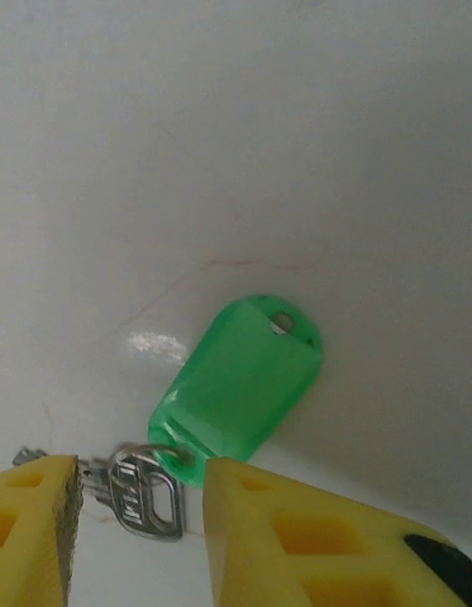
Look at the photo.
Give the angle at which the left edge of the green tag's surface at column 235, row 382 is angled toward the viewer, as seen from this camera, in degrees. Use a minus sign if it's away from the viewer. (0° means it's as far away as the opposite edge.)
-15
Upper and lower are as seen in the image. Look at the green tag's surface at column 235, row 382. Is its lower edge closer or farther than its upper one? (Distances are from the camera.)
Farther.
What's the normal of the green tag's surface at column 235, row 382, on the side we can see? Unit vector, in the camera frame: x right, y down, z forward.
(-0.24, 0.24, -0.94)
